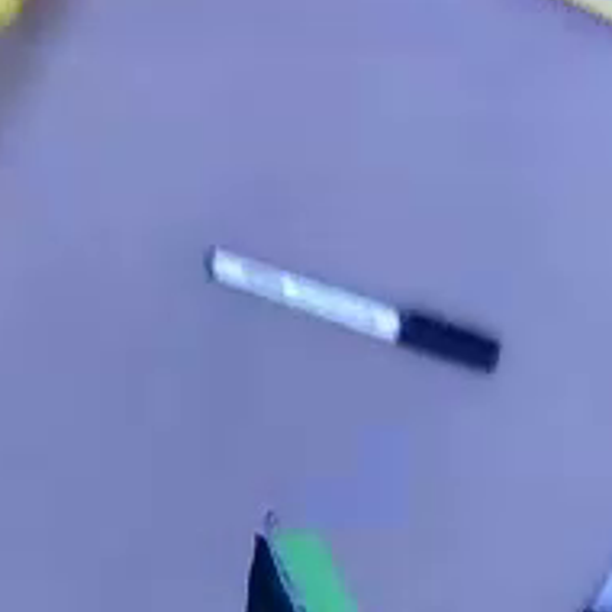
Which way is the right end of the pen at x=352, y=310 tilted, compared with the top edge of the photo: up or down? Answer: down
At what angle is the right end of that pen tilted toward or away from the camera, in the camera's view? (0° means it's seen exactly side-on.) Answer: 6 degrees away
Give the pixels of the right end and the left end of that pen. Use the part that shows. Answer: x=498, y=356 and x=206, y=264
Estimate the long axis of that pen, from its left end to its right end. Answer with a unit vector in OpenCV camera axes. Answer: (0.95, 0.30, 0.06)
